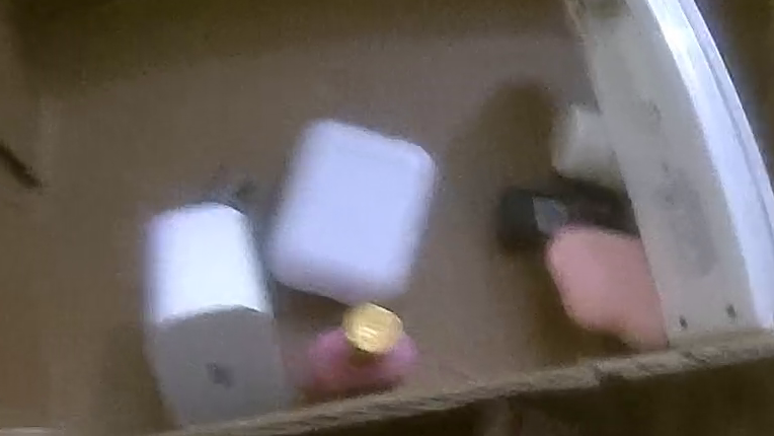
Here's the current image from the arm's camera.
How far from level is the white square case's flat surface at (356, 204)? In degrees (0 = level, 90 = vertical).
10°
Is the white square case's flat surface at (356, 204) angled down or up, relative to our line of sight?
Up
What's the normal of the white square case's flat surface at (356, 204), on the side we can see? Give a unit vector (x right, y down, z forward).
[0.15, -0.40, -0.90]
